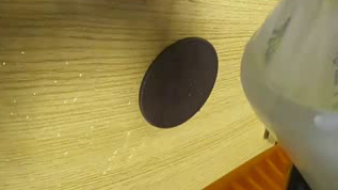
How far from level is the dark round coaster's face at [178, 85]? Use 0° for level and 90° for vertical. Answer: 0 degrees.
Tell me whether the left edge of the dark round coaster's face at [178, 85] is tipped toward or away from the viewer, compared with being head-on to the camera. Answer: Toward.
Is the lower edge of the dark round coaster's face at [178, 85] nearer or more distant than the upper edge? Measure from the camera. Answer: More distant.
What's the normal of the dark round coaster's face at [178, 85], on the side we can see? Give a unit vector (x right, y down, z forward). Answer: (0.66, 0.48, -0.59)
